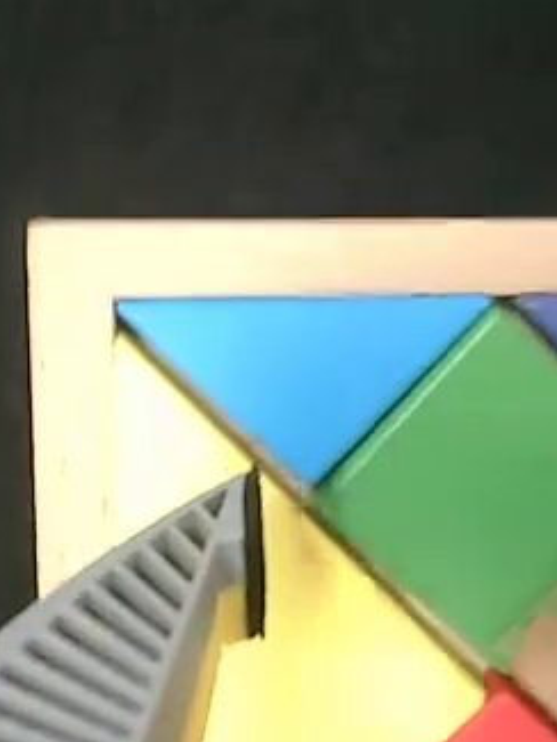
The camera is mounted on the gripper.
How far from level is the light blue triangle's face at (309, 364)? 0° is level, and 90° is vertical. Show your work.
Normal (right, down, forward): [0.07, 0.20, -0.98]
Up: [0.03, 0.15, -0.99]
Result: 4 degrees
